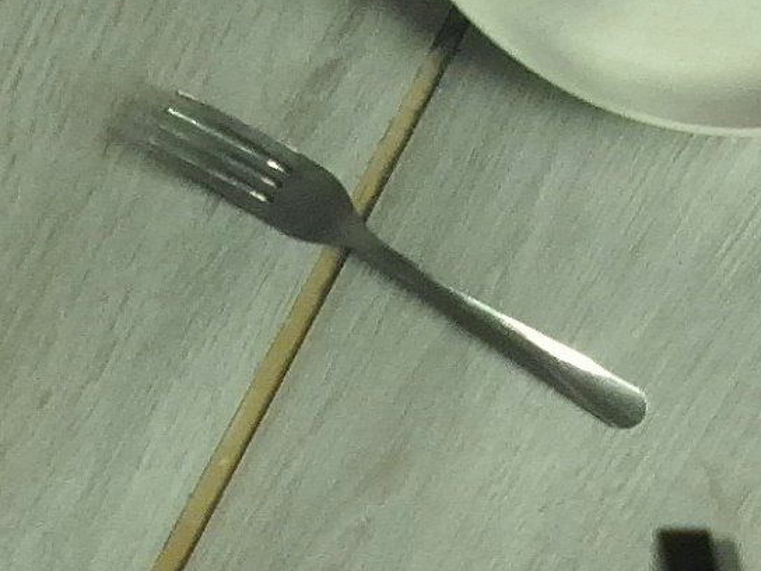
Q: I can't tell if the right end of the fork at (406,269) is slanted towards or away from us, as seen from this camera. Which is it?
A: Away
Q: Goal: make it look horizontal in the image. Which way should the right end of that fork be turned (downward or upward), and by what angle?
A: Turn it up by 33 deg
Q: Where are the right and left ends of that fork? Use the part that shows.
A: (641,421) and (154,107)
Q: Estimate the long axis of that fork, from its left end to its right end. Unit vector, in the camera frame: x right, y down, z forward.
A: x=0.84, y=0.52, z=0.19
